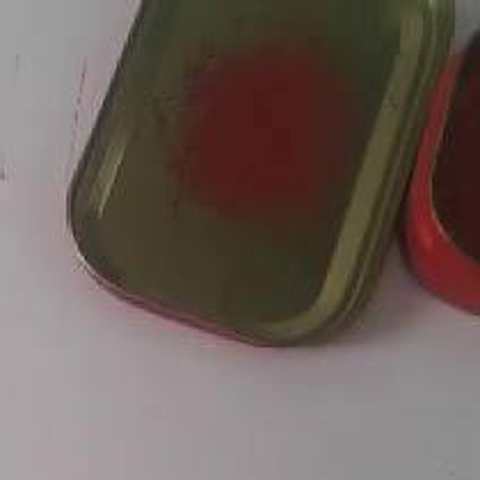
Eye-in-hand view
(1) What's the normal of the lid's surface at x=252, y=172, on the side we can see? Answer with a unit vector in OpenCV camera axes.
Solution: [0.26, -0.44, -0.86]
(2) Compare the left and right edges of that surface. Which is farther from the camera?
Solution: Right.
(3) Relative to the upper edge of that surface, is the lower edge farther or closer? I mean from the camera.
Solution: Closer.
